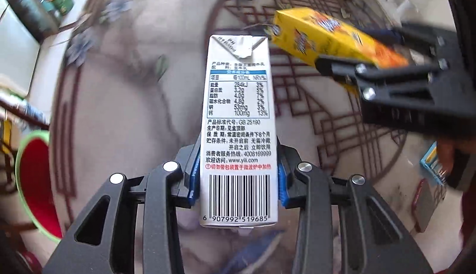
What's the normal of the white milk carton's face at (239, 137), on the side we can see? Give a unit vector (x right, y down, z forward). x=0.02, y=-0.21, z=-0.98
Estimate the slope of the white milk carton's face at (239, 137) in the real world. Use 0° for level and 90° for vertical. 10 deg
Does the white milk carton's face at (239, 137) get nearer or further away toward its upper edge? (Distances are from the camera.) further away
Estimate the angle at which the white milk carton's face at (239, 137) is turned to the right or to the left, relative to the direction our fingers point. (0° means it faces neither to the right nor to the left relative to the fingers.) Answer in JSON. {"direction": "none", "degrees": 0}
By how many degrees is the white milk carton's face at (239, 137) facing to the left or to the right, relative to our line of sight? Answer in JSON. {"direction": "right", "degrees": 1}
